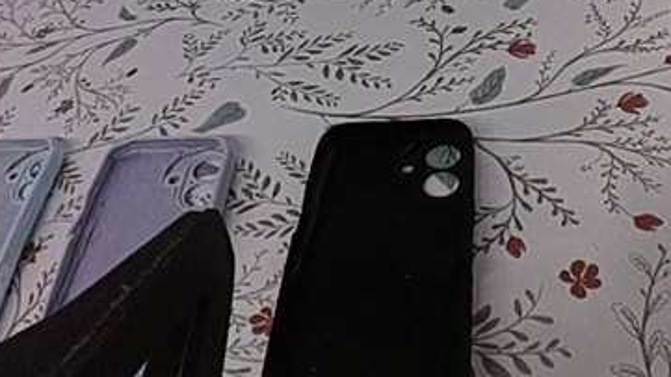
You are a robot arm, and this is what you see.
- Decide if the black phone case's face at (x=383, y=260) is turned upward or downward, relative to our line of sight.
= Upward
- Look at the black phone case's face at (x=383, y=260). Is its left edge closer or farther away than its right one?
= Farther away
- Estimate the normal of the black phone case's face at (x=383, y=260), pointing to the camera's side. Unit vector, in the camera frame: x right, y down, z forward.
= [-0.22, -0.62, -0.75]
